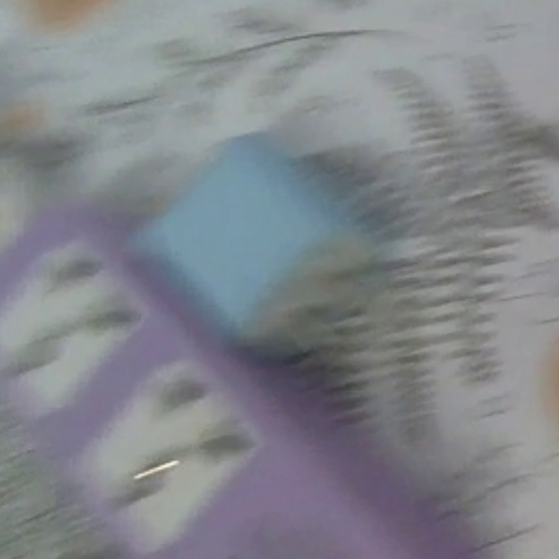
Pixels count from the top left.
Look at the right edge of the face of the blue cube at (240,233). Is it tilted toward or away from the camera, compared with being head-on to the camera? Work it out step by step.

Normal (right, down, forward): x=-0.59, y=-0.29, z=-0.75
Result: Toward.

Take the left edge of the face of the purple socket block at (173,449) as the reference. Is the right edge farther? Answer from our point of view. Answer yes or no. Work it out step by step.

Normal (right, down, forward): x=-0.66, y=-0.23, z=-0.72
Result: No.

